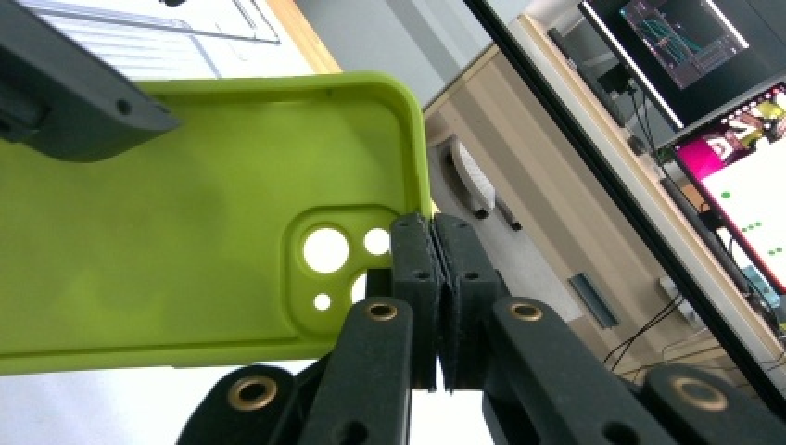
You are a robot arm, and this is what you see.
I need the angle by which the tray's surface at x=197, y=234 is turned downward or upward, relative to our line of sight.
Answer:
4° up.
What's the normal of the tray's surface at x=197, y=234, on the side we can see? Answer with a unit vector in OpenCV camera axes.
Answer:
[0.06, -0.10, -0.99]
